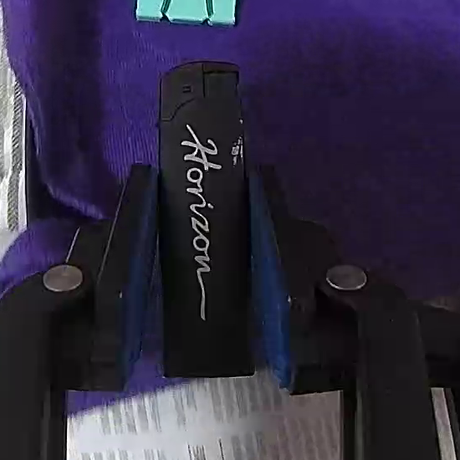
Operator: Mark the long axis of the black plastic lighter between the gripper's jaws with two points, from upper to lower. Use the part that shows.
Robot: <198, 62> and <206, 377>
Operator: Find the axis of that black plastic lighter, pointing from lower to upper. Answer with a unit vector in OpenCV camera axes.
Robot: (-0.04, -0.98, 0.19)
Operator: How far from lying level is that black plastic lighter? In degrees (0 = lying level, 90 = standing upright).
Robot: 3°
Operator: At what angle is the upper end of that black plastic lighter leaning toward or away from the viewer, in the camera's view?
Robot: 13° away
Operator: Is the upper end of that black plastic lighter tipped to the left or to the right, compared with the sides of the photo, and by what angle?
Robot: 1° left
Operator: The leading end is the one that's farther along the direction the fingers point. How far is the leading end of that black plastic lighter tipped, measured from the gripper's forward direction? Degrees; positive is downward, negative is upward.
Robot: -44
